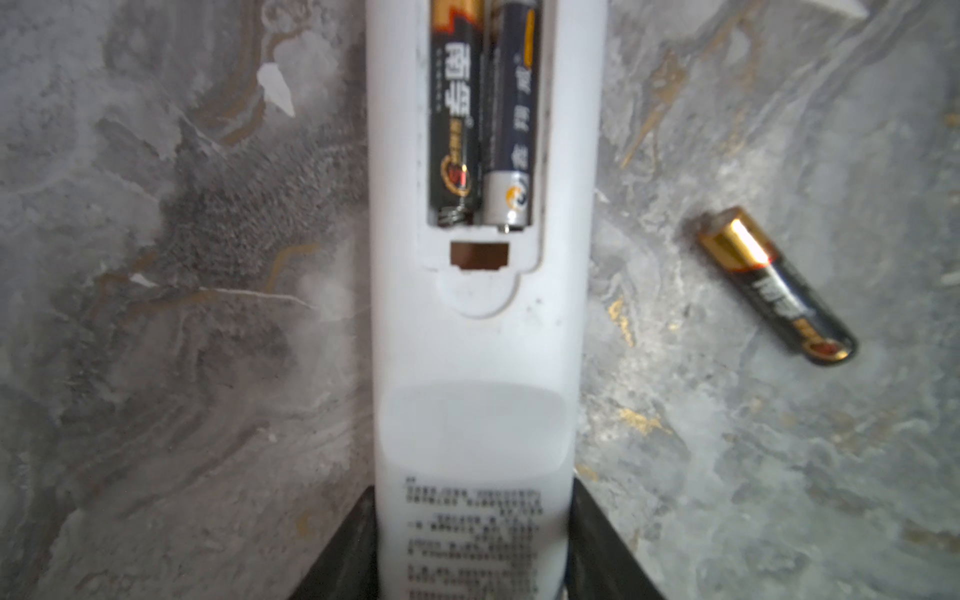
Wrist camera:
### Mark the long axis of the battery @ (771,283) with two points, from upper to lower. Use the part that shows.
(713,216) and (840,362)

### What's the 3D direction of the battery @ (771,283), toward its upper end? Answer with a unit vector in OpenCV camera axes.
[-0.71, -0.70, -0.06]

